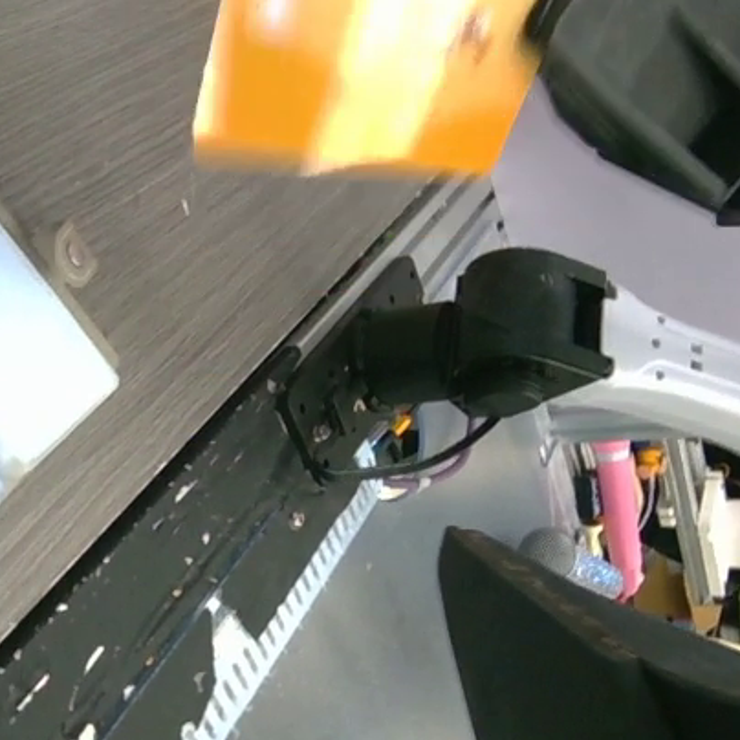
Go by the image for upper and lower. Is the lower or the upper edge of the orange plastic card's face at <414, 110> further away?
The lower edge
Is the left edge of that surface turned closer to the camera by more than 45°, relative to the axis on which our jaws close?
No
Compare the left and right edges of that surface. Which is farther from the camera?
The right edge
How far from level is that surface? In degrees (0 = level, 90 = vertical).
32°
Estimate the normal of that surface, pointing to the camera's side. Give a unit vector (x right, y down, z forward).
x=0.70, y=0.41, z=-0.58
